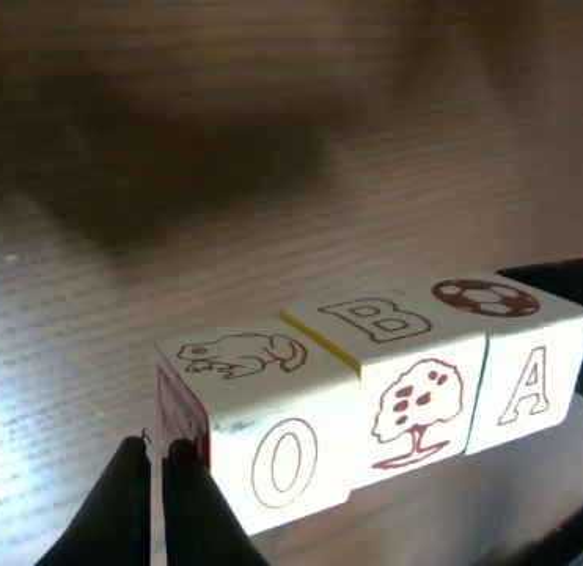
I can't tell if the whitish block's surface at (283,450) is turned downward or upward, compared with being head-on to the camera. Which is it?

downward

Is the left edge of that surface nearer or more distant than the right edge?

nearer

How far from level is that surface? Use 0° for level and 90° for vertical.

10 deg

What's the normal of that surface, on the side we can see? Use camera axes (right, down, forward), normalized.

[0.53, 0.28, -0.80]

